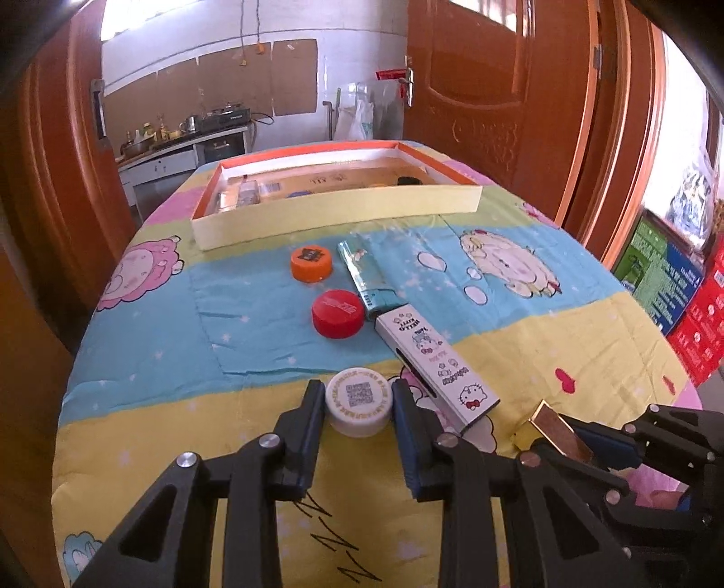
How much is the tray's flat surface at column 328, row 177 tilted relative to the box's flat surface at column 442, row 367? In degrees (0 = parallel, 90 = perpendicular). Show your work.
Normal (right, down, forward): [0.00, -0.76, -0.65]
Other normal: [0.05, -0.75, -0.66]
Result: 3 degrees
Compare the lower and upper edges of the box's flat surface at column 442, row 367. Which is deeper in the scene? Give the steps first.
Normal (right, down, forward): [0.05, -0.75, -0.66]
Result: the upper edge
